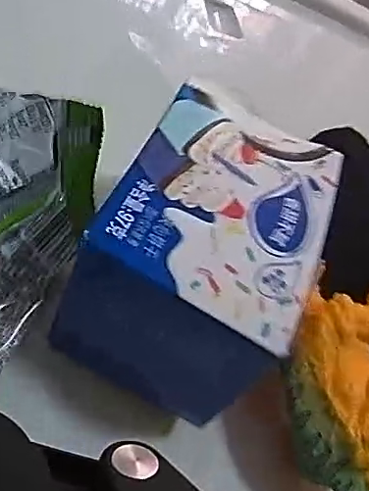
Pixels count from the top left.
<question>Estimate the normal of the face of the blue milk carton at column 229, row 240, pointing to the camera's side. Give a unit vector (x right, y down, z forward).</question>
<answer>(0.34, -0.49, -0.80)</answer>
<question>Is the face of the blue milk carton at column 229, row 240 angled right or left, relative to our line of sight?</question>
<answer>right</answer>
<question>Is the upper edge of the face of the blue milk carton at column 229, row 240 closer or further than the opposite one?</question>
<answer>further</answer>
